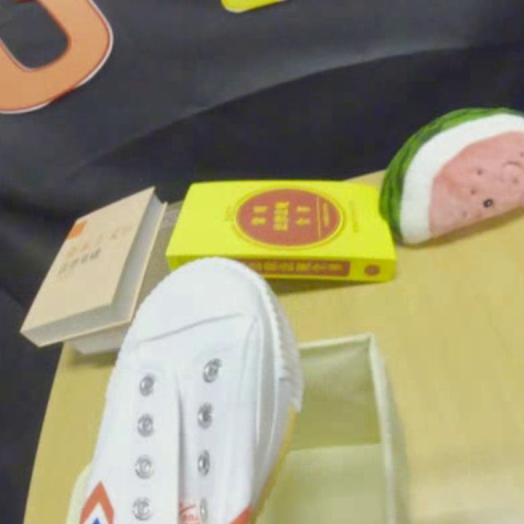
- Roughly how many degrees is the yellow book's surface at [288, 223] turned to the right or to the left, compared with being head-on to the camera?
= 0 deg
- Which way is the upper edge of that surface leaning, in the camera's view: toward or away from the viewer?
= Away from the viewer
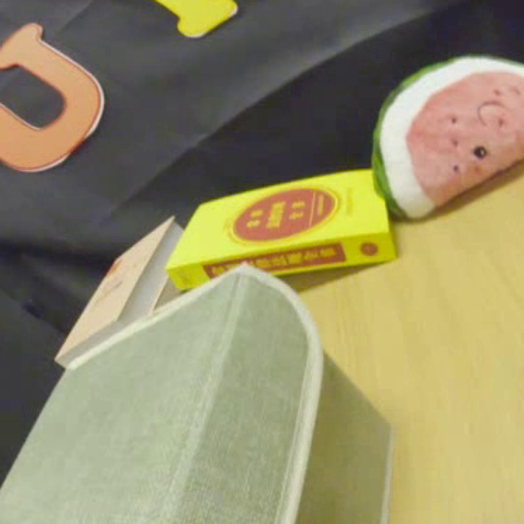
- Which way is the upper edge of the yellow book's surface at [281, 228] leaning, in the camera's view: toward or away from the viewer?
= Away from the viewer
